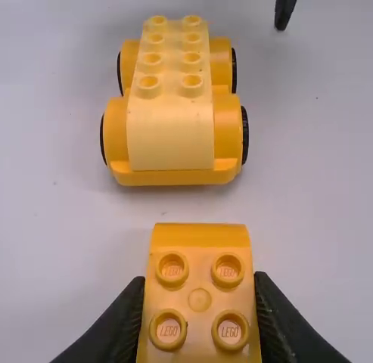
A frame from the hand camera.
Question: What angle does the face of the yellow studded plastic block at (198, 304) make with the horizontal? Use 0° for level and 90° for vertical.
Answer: 5 deg

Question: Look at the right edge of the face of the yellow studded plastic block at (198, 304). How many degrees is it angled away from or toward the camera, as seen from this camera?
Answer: 1 deg toward

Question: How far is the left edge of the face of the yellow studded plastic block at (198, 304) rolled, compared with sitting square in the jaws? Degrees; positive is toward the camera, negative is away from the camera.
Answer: 0

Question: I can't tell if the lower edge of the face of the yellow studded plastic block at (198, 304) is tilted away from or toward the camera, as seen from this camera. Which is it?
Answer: toward

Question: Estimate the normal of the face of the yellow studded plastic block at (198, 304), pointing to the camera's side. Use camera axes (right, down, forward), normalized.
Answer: (-0.05, -0.51, -0.86)

